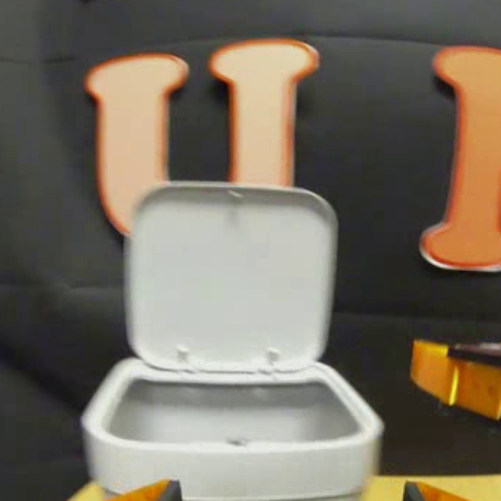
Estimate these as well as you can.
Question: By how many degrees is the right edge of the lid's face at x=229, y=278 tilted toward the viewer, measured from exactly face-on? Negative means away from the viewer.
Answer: -2

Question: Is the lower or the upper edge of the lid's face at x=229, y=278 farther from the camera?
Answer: lower

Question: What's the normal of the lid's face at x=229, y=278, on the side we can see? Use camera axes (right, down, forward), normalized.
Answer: x=0.08, y=0.15, z=-0.99

